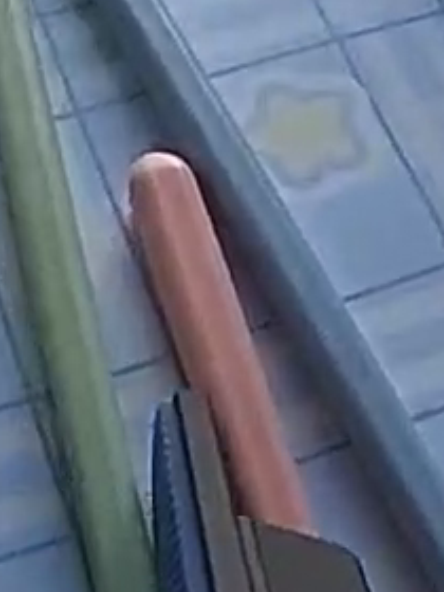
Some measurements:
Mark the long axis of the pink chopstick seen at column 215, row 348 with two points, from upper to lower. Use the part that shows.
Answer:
column 140, row 155 and column 288, row 540
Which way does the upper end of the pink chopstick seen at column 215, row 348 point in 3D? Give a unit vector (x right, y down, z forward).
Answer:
x=-0.34, y=-0.85, z=0.39
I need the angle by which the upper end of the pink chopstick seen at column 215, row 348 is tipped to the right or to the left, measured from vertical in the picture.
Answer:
Left by 21 deg.
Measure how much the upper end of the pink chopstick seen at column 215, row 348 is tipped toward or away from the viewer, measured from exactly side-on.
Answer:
Away by 22 deg.
